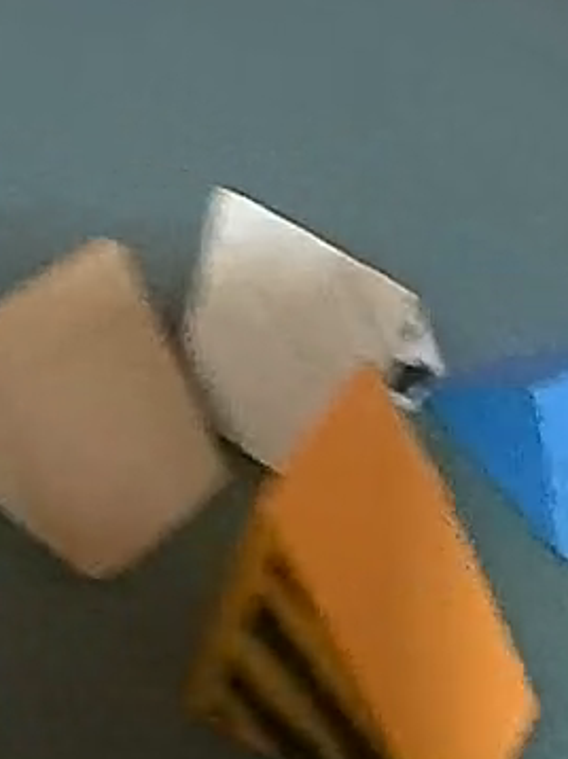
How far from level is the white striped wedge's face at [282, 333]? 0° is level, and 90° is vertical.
89°
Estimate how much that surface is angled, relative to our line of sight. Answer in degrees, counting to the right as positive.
-33
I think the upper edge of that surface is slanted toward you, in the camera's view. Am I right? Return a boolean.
true
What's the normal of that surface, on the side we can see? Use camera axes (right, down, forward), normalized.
[-0.48, 0.48, -0.73]
